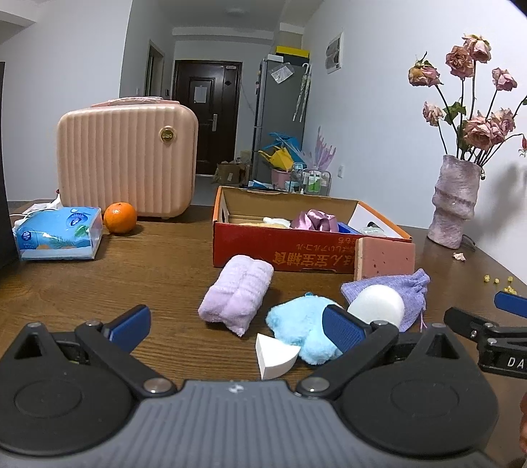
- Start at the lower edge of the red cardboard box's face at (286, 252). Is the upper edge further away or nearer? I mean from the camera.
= Nearer.
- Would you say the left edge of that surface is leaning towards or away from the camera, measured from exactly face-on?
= Towards the camera.
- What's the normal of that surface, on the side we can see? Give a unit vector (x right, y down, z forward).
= [0.10, 0.45, -0.89]
